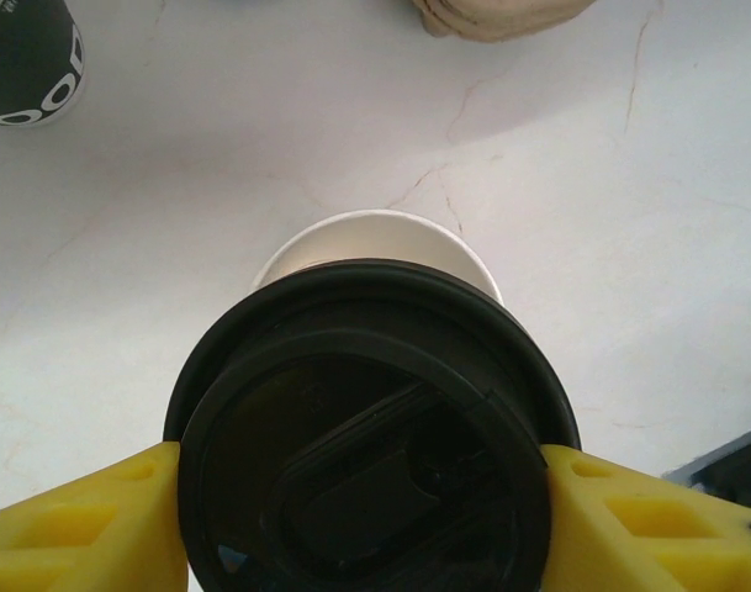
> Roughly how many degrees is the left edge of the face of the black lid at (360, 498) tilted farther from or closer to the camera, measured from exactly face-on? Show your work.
Normal (right, down, forward): (-0.08, 0.11, -0.99)
Result: Farther by 7 degrees.
